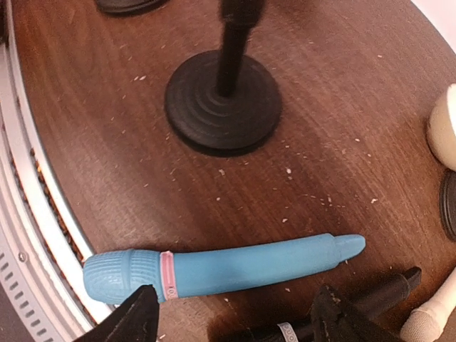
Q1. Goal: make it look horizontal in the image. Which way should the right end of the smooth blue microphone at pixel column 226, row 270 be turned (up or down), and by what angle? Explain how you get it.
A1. Ends: right column 365, row 241; left column 84, row 276
Result: Turn it 7 degrees down.

